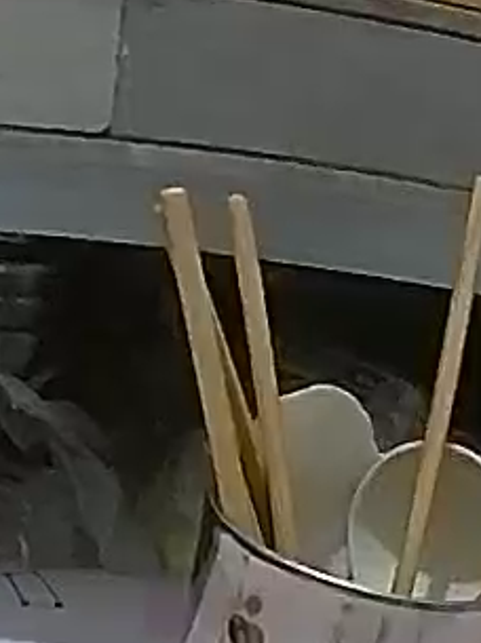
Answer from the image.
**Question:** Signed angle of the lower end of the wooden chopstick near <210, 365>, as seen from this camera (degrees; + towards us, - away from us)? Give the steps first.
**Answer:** Ends: lower <244, 544>; upper <170, 188>
Axis, upper to lower (right, down, forward): (0.19, 0.98, 0.11)
Result: -8

